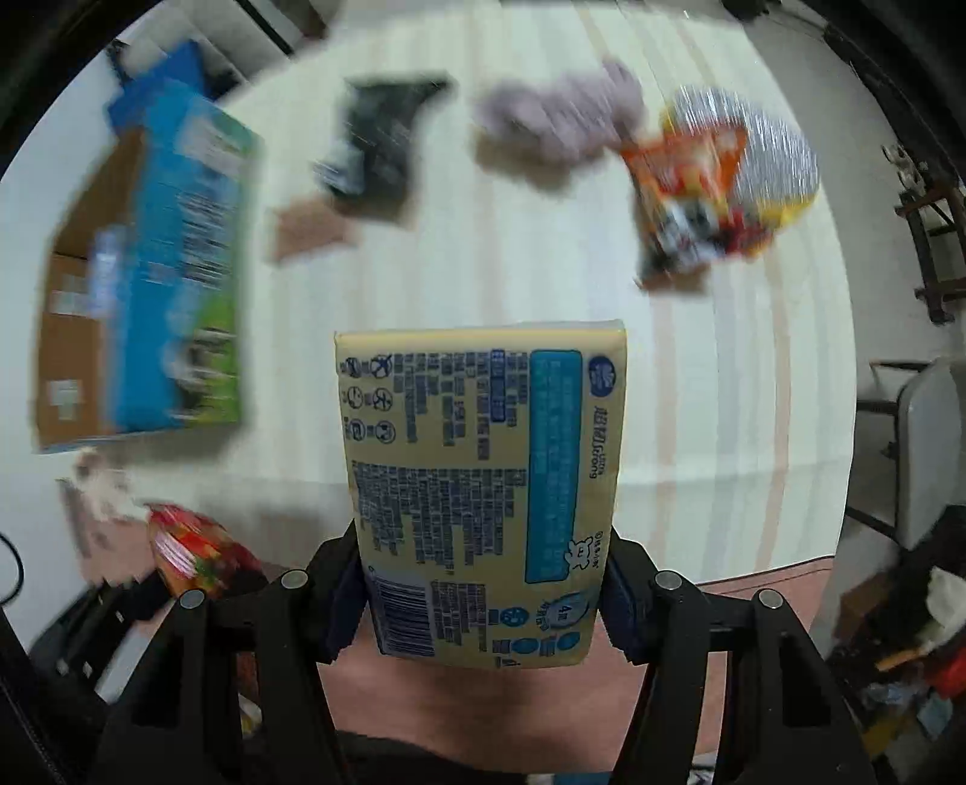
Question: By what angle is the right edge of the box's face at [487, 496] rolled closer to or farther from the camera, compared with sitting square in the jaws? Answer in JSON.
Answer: {"direction": "closer", "degrees": 3}

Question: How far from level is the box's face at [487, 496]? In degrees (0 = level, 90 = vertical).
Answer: 11 degrees

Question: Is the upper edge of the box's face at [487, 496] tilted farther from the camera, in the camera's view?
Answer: no

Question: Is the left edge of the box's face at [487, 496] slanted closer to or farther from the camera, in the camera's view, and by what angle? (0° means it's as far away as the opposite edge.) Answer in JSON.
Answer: {"direction": "farther", "degrees": 2}

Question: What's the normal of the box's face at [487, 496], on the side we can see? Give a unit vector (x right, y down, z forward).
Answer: (-0.05, 0.17, -0.99)

